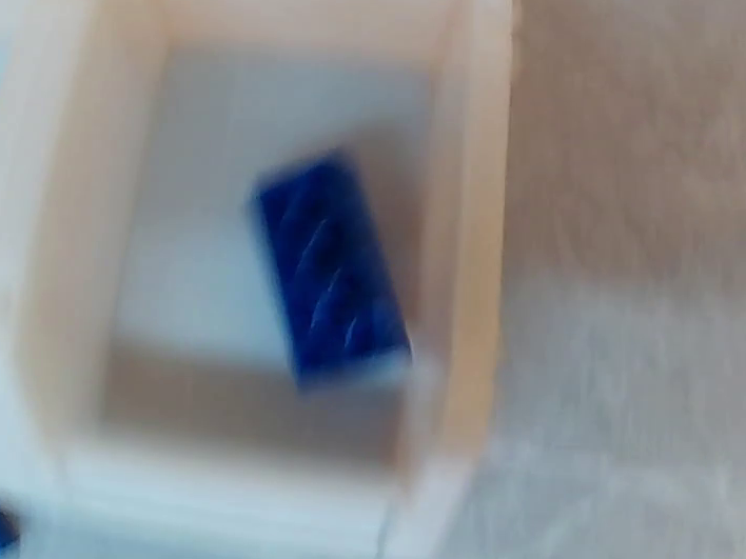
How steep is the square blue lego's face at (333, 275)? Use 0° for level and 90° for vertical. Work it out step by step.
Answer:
Normal (right, down, forward): [0.06, -0.17, -0.98]
Up: [0.06, -0.19, -0.98]
Result: 1 deg
